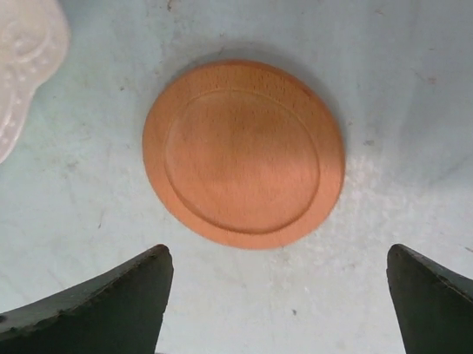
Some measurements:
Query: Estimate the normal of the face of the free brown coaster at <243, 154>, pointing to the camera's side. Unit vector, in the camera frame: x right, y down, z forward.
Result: x=-0.25, y=0.47, z=-0.85
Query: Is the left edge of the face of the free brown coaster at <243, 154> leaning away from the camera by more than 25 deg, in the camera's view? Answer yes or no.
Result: no
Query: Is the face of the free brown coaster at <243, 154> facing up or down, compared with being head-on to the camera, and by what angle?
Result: 25 deg down
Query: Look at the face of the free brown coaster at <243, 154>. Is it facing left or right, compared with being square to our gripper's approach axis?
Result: left
